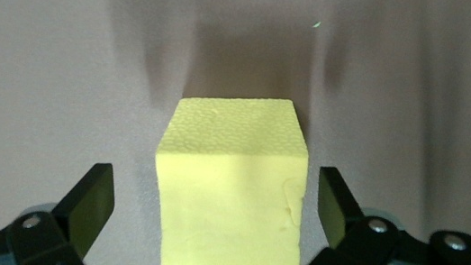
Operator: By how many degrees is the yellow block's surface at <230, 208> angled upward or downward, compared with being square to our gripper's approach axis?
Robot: 8° downward
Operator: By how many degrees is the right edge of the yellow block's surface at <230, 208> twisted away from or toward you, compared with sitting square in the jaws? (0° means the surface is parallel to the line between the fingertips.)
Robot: 0°
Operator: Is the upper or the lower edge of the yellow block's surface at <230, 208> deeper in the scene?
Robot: the lower edge
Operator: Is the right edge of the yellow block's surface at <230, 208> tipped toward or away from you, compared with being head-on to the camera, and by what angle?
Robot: 2° toward me
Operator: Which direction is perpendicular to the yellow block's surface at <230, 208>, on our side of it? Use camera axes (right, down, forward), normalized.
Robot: (-0.01, 0.43, -0.90)
